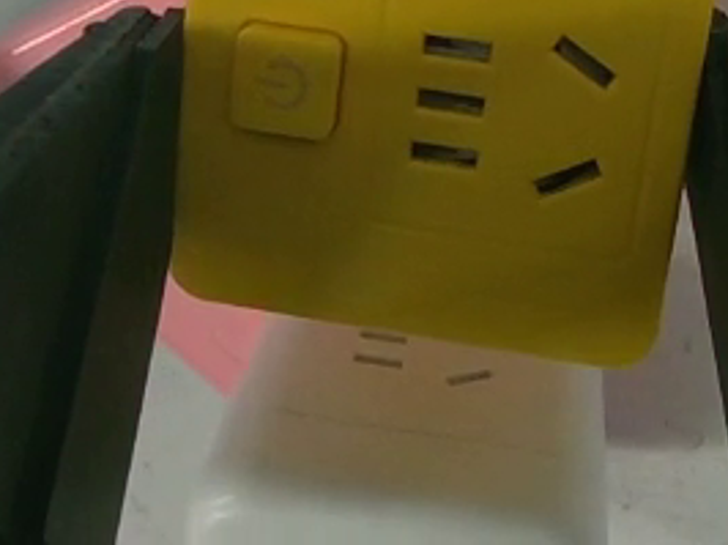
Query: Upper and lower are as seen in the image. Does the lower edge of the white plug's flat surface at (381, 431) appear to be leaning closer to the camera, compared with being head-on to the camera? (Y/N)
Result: Y
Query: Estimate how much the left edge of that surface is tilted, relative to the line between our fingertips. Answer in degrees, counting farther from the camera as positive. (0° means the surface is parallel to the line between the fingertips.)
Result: -7
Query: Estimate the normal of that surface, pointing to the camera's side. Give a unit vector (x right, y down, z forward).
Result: x=0.08, y=-0.80, z=-0.59
